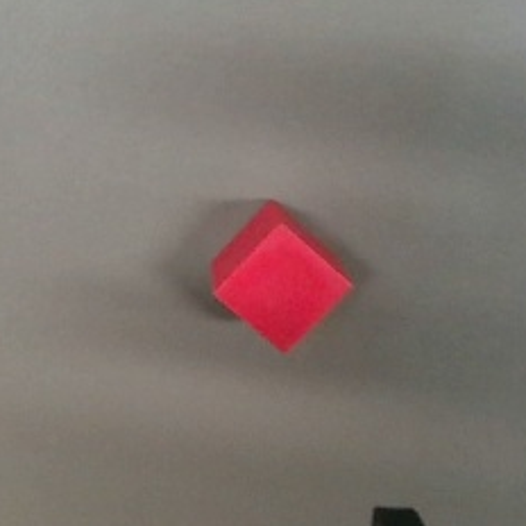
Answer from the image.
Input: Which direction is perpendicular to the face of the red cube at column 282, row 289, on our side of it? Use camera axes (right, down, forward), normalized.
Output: (0.11, 0.26, -0.96)
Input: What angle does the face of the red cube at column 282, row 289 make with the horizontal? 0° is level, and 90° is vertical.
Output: 2°
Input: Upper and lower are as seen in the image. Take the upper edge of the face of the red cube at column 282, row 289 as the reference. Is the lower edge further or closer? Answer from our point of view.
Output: further
